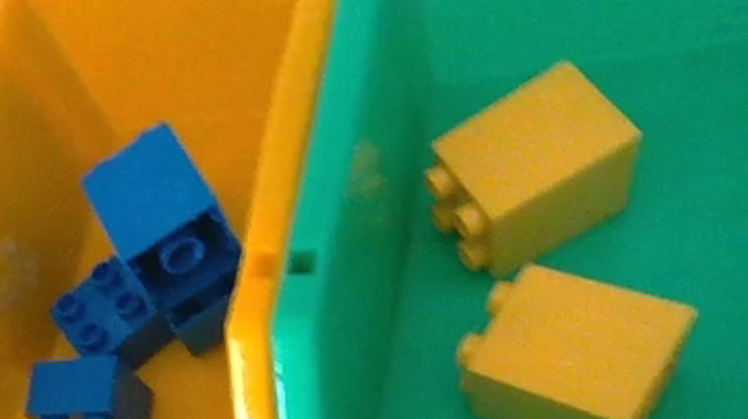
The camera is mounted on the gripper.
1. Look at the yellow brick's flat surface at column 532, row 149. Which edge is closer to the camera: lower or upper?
The lower edge.
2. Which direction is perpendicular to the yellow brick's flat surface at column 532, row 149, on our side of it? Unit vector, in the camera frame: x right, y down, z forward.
[-0.15, -0.53, -0.83]
